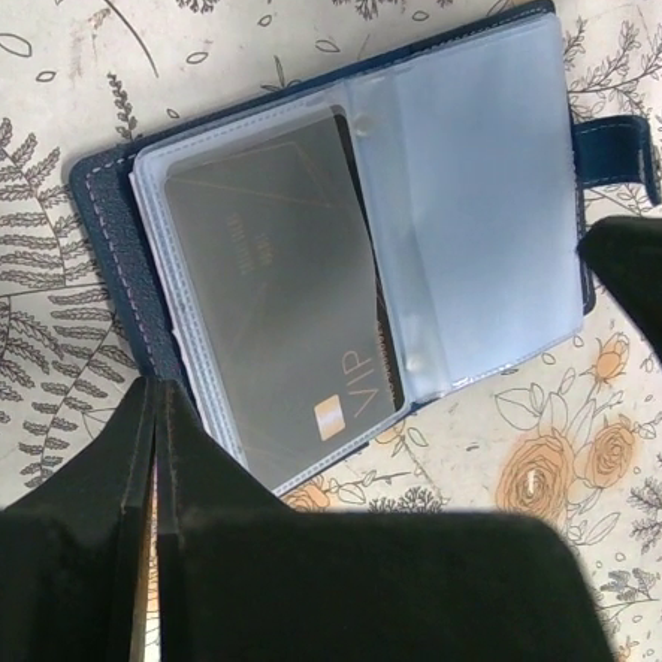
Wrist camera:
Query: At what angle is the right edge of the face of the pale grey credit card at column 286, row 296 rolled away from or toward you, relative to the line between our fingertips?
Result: away from me by 23°
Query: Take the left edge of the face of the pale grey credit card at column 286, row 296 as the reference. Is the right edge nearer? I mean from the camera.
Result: no
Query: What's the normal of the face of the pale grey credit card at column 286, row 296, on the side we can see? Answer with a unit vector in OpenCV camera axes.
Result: (0.61, 0.15, -0.78)
